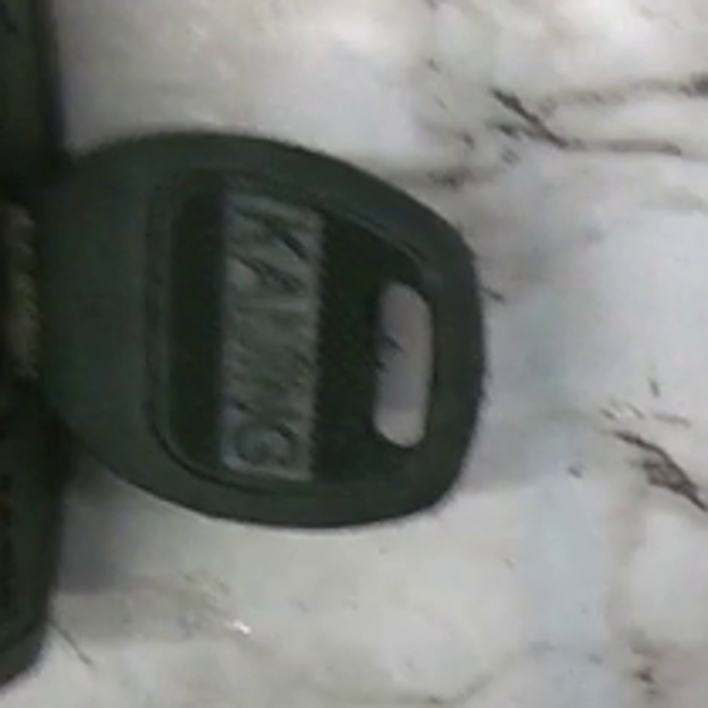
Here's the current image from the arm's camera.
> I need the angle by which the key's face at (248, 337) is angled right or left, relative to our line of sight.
11 degrees left.
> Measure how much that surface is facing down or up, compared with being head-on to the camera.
5 degrees down.
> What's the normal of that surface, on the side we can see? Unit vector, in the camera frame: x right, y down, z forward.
[-0.13, 0.09, -0.99]
